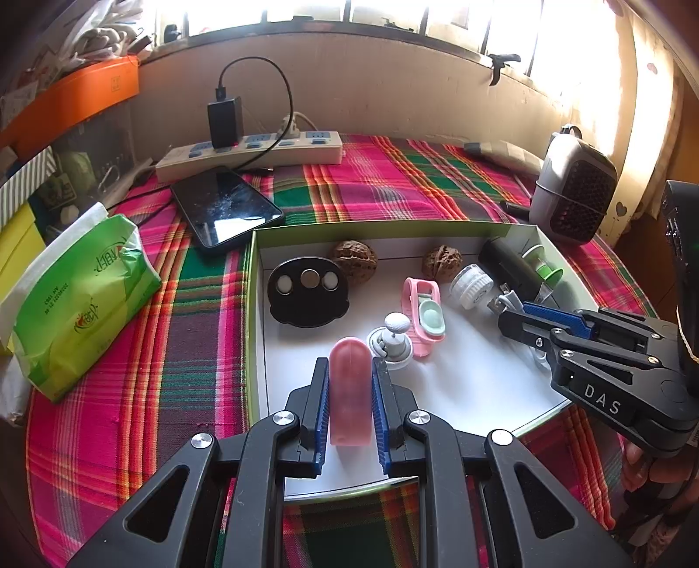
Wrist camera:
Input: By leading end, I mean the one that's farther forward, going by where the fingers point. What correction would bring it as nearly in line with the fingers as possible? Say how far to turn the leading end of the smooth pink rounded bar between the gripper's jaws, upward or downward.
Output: Turn it 56 degrees down
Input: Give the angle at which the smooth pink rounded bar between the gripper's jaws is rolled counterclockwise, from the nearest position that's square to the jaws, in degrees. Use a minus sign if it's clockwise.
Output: 1
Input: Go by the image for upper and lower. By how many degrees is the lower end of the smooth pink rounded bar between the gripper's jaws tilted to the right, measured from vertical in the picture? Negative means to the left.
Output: 1
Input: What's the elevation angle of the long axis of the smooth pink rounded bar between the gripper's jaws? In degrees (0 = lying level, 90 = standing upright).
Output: 21 degrees
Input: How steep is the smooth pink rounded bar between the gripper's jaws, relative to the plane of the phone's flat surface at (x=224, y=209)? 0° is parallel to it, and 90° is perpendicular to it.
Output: 20 degrees
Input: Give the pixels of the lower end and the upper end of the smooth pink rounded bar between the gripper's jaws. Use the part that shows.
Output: (x=350, y=445) and (x=349, y=337)
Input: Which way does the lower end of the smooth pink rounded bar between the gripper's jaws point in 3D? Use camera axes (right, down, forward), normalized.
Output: (0.01, 0.93, -0.36)
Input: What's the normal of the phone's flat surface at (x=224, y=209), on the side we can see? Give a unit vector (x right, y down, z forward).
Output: (0.09, -0.66, -0.74)
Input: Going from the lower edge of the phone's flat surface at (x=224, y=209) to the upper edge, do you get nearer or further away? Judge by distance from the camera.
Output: Further away
